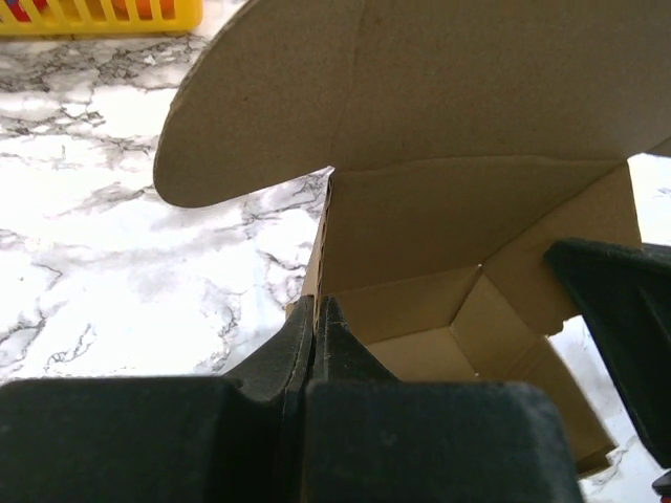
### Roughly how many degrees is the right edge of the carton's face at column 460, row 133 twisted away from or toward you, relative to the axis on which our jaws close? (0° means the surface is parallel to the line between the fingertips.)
14° away

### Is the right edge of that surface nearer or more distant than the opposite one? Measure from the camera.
more distant

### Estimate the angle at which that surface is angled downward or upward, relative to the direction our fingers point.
14° down

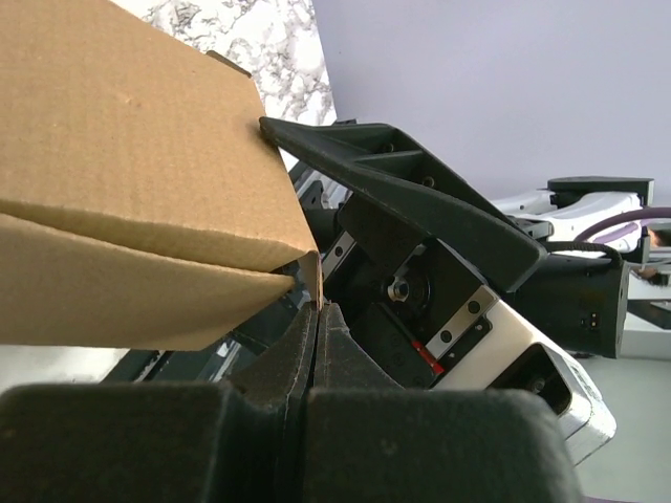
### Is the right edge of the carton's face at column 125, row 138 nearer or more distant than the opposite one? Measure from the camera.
more distant

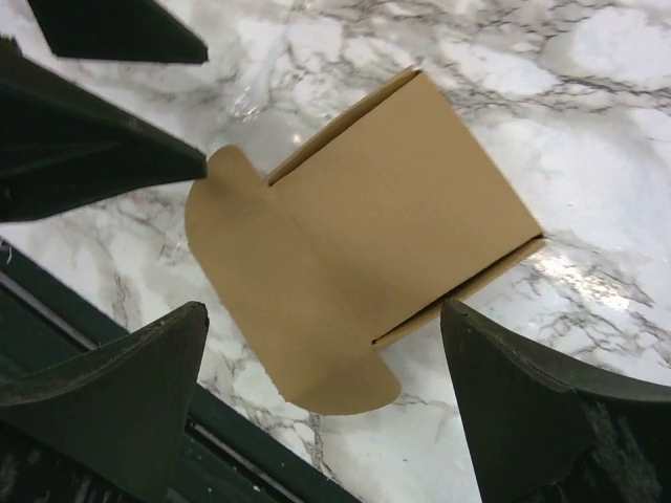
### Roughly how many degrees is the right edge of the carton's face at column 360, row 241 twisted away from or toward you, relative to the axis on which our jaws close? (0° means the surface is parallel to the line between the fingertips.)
12° toward

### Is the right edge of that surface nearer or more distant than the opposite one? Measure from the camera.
nearer

